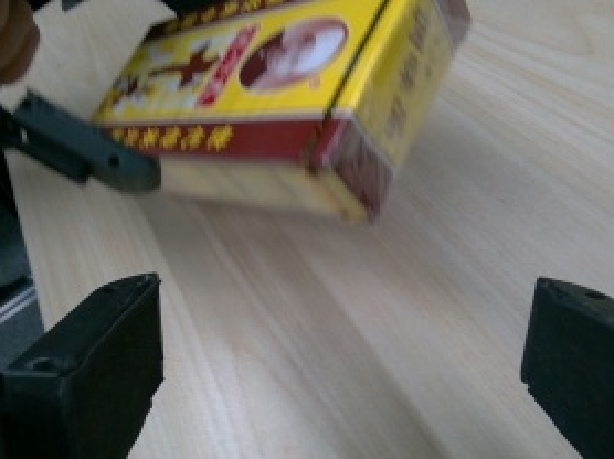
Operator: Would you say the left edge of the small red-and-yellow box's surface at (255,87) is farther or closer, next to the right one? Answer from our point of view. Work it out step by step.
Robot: Normal (right, down, forward): [-0.54, -0.48, -0.69]
Result: Farther.
